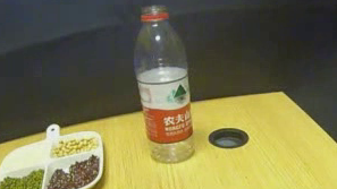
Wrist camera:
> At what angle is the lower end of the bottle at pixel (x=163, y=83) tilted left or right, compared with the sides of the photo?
8° right.
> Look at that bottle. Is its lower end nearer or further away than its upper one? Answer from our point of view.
Further away.
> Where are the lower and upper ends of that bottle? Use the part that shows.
(x=174, y=162) and (x=152, y=6)
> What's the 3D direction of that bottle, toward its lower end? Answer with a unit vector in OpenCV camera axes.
x=0.11, y=0.98, z=0.17
